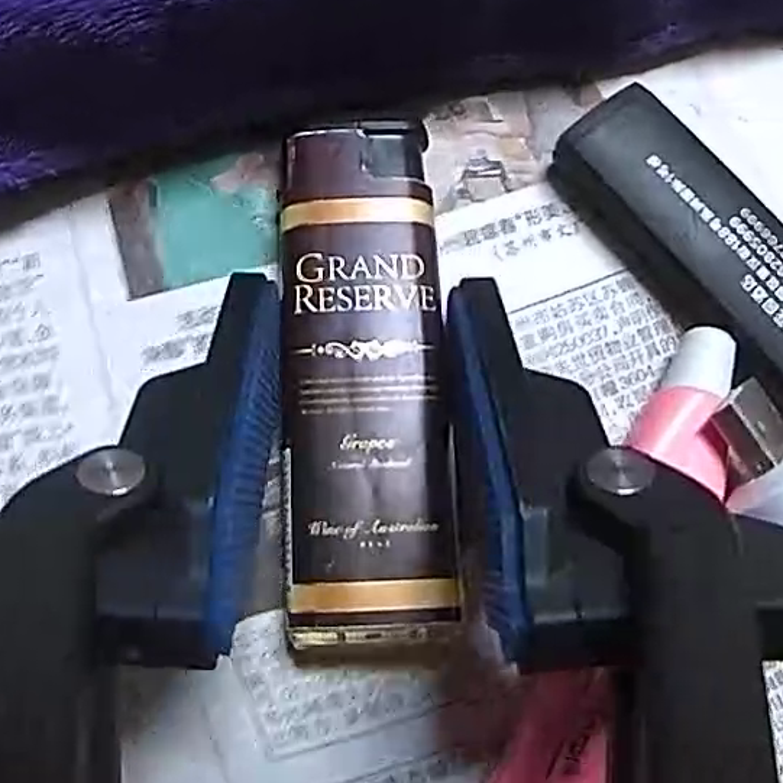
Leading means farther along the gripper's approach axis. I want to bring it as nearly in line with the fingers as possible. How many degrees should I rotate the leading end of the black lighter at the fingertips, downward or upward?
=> turn it downward by 40°
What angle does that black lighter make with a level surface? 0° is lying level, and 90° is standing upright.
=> 3°
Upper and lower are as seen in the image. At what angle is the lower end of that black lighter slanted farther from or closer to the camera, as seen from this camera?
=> closer to the camera by 16°
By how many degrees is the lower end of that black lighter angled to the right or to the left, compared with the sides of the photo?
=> to the right by 1°
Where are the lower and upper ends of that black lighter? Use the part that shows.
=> (371, 652) and (366, 119)
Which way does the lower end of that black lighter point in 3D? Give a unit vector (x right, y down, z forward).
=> x=0.02, y=0.97, z=-0.25
